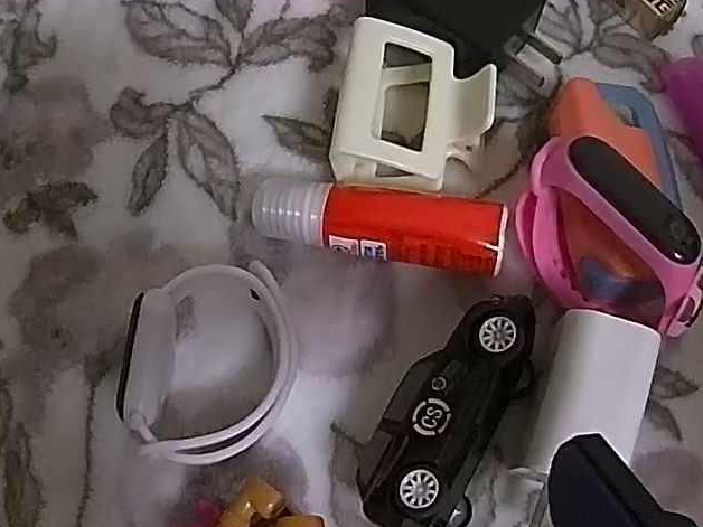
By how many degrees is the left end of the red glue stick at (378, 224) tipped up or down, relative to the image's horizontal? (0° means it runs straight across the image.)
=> up by 10 degrees
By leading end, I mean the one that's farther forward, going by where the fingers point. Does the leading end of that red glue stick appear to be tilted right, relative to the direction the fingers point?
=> no
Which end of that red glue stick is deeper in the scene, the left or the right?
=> the left end
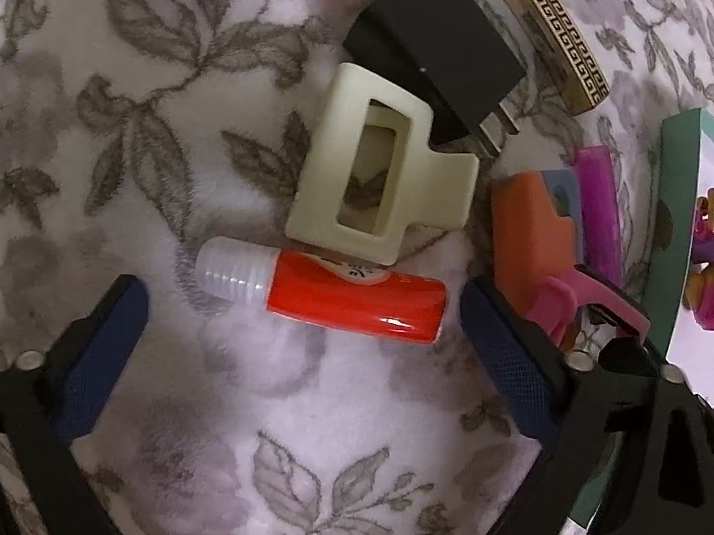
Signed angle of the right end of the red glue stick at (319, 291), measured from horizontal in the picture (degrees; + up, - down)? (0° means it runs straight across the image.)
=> -14
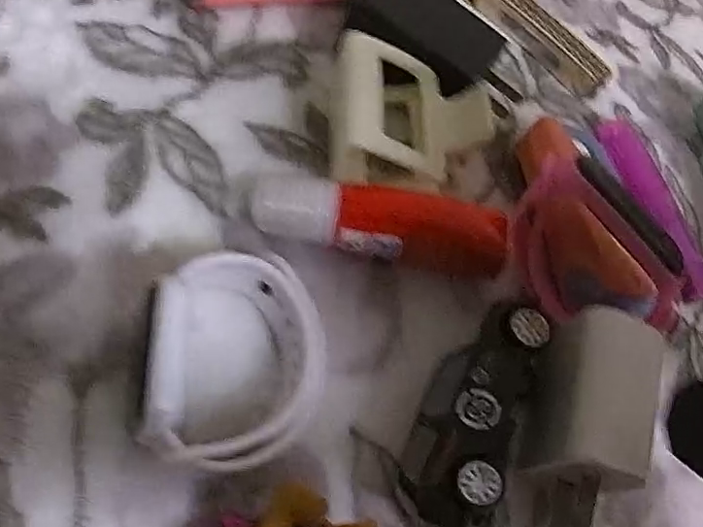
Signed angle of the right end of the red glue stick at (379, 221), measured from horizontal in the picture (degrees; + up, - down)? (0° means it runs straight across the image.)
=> -10
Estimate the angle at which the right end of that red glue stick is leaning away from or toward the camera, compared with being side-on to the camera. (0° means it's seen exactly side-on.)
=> away from the camera by 7 degrees
